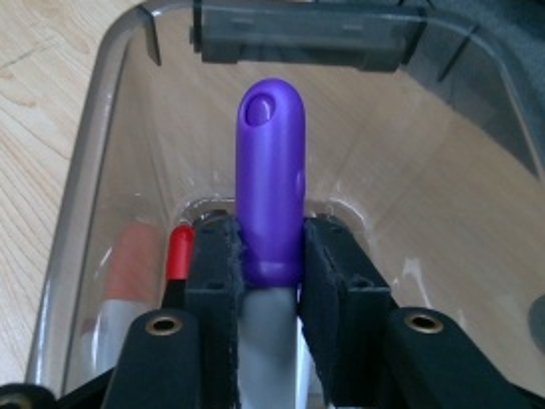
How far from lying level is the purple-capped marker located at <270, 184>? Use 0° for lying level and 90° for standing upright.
23°
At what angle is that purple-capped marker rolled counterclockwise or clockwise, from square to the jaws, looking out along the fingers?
0°
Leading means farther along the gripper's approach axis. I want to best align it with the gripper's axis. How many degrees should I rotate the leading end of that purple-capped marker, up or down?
Turn it 69° down
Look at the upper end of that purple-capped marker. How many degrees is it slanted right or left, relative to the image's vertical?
0°
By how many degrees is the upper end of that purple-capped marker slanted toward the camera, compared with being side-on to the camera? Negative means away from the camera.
-9
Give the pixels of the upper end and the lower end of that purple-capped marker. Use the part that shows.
<271, 78> and <269, 286>
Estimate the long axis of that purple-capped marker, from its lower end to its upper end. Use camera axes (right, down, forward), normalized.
[0.00, -0.99, 0.11]
